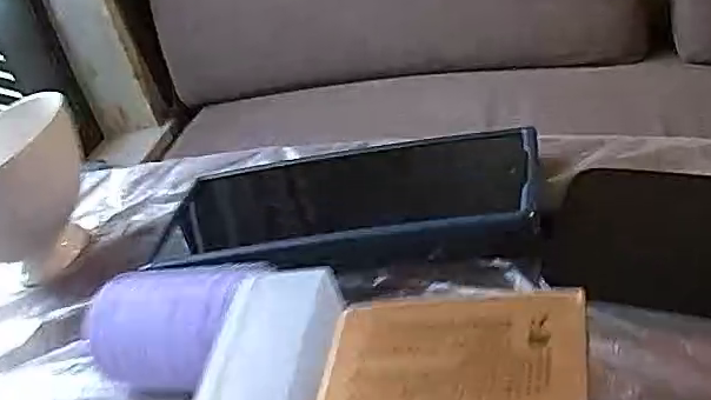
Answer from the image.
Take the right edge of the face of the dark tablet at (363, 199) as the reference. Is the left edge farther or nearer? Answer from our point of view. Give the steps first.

Normal (right, down, forward): x=-0.28, y=-0.79, z=-0.54
Result: Farther

